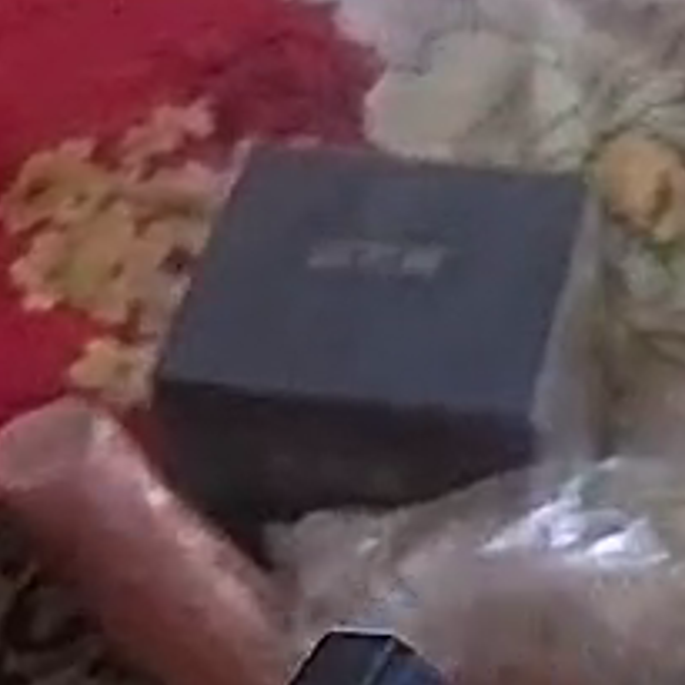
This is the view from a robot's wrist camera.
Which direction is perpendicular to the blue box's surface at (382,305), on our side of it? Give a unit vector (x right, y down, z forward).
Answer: [-0.12, -0.73, -0.67]
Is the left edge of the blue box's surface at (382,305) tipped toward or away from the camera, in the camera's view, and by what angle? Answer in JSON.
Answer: {"direction": "away", "degrees": 9}
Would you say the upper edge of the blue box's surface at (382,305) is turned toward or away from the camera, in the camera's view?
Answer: away
